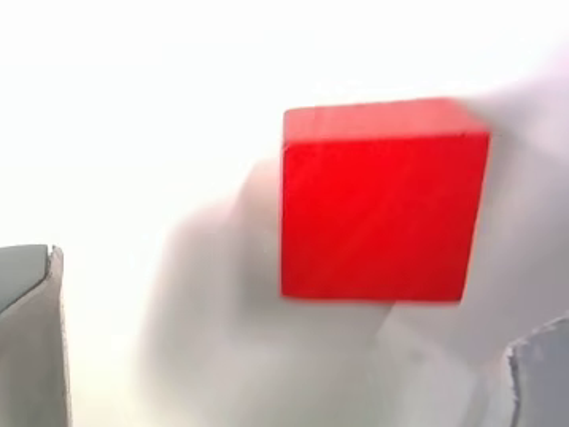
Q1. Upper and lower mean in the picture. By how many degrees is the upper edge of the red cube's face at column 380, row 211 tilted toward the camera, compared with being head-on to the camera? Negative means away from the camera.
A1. 19

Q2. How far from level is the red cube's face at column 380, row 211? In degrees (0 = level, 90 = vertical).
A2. 1°

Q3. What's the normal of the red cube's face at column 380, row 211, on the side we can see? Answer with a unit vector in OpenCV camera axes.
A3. [0.00, 0.33, -0.95]

